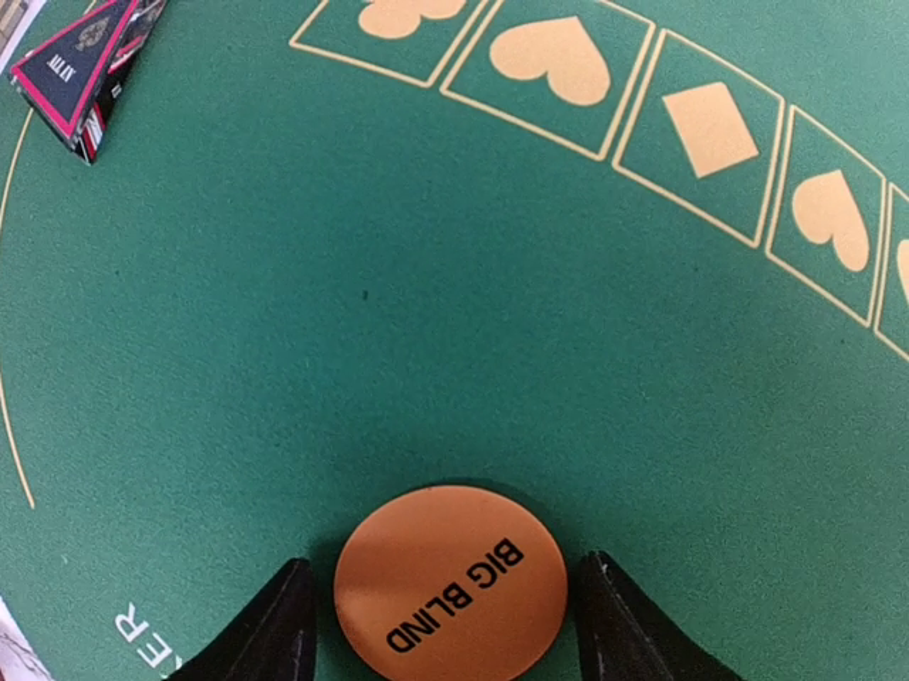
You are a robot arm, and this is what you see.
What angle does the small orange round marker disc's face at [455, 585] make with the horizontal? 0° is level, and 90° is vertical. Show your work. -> Normal (right, down, forward): [0.01, -0.15, -0.99]
Up: [0.02, -0.12, -0.99]
Result: 2 deg
